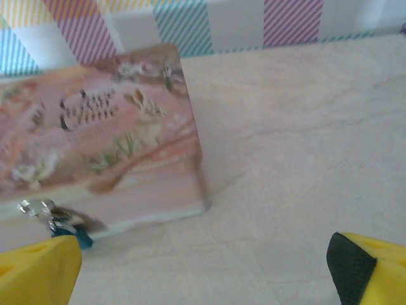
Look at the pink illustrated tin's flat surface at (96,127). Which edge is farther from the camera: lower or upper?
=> Upper
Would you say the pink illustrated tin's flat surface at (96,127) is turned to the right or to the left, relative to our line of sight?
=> Left
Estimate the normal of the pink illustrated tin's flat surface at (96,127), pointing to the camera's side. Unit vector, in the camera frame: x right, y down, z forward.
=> x=-0.15, y=-0.63, z=-0.76
